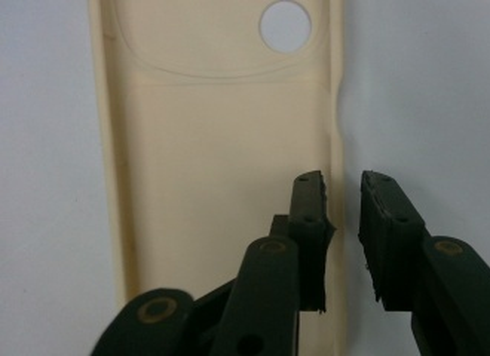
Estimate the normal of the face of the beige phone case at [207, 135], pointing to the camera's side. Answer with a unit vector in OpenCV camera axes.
[-0.23, 0.11, -0.97]

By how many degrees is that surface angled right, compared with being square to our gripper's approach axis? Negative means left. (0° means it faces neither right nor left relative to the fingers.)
-1

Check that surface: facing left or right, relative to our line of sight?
Left

